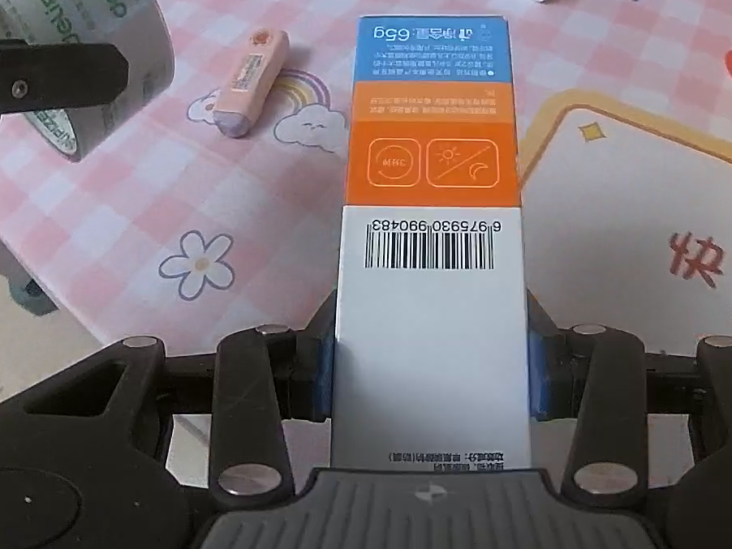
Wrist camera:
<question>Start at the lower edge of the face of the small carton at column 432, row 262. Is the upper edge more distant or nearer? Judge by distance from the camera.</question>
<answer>more distant</answer>
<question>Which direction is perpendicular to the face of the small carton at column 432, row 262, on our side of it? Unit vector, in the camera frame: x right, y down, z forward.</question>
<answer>(-0.08, -0.29, -0.95)</answer>
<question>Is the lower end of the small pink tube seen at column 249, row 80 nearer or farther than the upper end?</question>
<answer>nearer</answer>
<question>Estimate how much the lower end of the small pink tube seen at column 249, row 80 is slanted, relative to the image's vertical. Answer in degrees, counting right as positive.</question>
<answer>-25</answer>
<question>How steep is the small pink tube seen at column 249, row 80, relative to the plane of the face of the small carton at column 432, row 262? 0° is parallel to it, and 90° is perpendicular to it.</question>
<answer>5 degrees</answer>
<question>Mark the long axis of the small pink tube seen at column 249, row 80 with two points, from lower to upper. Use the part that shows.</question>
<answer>column 225, row 134 and column 275, row 27</answer>
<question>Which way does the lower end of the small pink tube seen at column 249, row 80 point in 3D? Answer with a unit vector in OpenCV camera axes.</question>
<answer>(-0.24, 0.91, -0.35)</answer>
